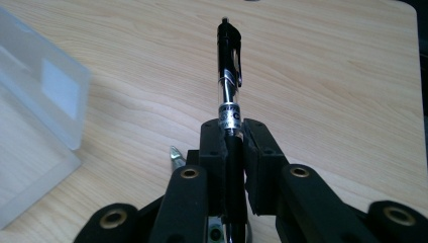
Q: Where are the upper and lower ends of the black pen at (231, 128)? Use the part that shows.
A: (226, 17) and (237, 242)
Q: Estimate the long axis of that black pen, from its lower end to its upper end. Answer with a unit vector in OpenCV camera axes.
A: (-0.01, -0.92, 0.40)
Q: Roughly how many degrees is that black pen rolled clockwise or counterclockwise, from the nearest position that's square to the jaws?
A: counterclockwise by 1°
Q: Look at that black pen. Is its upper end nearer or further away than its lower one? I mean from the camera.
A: further away
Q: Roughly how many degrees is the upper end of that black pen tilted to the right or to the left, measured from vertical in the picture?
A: to the left by 3°
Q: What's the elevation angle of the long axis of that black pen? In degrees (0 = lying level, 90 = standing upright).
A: 11°
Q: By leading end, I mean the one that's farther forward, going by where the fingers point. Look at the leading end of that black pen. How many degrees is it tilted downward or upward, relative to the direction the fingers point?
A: upward by 49°
